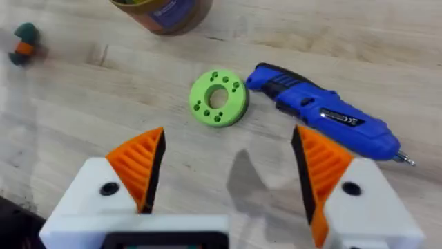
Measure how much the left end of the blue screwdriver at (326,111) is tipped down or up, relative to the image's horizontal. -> 32° up.
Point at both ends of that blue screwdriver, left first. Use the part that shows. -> (254,67) and (414,166)
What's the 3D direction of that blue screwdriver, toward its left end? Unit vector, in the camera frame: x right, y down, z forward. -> x=-0.74, y=-0.57, z=0.36
